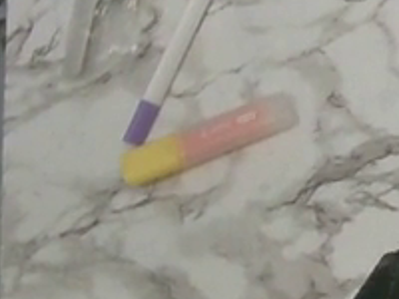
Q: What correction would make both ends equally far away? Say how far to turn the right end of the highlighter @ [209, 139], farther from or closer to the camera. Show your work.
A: Ends: right [293, 104]; left [121, 176]
Axis, left to right (right, down, forward): x=0.86, y=-0.37, z=-0.35
Result: Turn it 20° farther from the camera.
